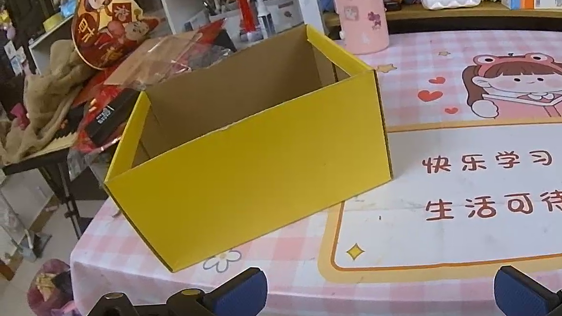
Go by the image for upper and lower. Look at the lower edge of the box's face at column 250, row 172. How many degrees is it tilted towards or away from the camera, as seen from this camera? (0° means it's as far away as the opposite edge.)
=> away by 33 deg
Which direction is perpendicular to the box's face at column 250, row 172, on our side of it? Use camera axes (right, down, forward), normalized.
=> (0.21, 0.50, -0.84)
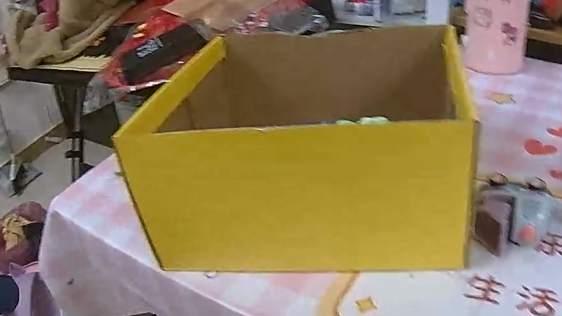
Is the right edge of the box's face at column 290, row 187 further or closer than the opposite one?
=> closer
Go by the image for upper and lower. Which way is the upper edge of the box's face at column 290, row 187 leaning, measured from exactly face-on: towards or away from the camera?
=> towards
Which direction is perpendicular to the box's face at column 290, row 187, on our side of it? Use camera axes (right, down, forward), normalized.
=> (-0.24, 0.51, -0.83)
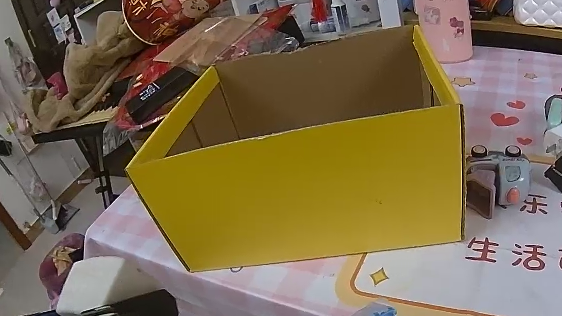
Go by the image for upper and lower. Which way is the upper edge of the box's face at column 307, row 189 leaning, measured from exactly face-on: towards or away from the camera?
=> towards
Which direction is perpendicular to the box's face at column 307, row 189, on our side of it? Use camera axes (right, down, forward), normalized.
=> (-0.15, 0.55, -0.82)
